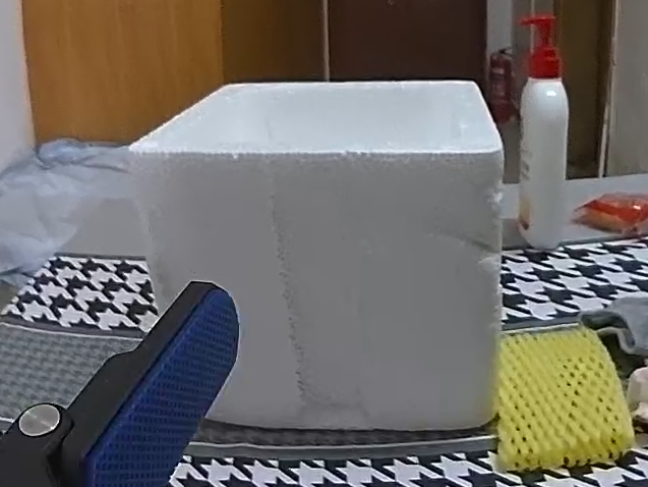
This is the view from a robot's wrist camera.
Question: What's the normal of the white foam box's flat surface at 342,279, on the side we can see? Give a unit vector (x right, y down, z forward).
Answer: x=-0.13, y=0.42, z=-0.90

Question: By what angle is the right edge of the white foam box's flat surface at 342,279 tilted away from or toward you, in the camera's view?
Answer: 7 degrees toward me

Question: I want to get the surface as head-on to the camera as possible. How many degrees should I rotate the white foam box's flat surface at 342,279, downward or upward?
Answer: turn it 29 degrees upward

